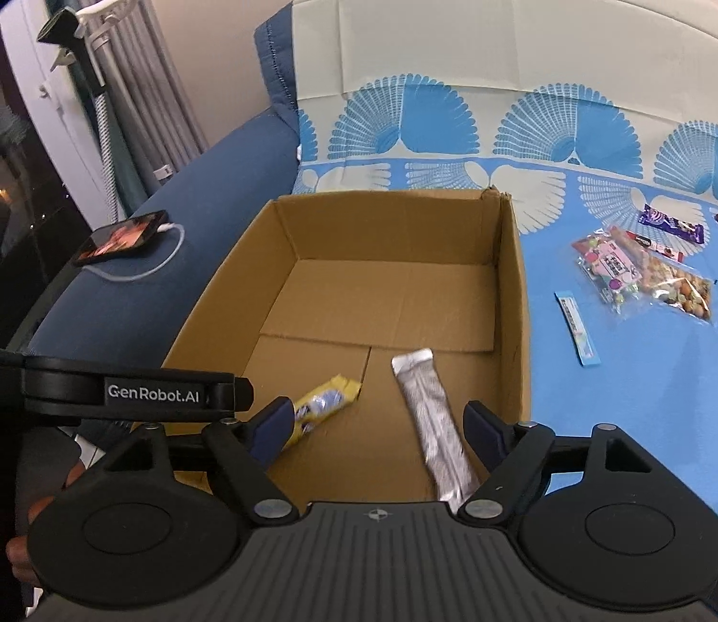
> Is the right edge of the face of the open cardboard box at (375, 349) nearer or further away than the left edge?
Nearer
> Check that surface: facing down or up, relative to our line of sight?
Up
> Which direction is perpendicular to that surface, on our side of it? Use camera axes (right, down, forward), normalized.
(-0.20, -0.66, -0.73)
